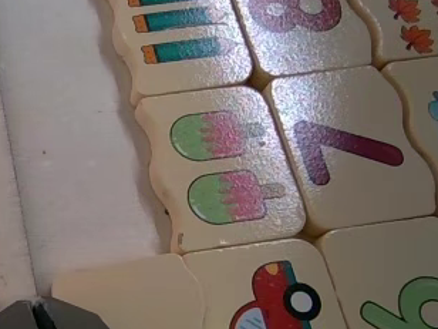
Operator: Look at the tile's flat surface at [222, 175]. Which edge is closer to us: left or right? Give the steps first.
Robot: Normal (right, down, forward): (0.33, -0.45, -0.83)
Result: Left
